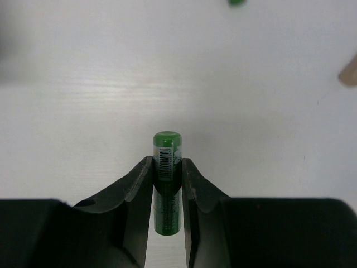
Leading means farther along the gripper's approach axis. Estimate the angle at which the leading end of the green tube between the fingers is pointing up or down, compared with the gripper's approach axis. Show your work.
Ends: upper [168, 131]; lower [167, 235]
Axis, lower to upper (right, down, forward): [0.02, -0.98, -0.19]
Fingers: [0.00, -0.76, 0.65]
Result: 52 deg up
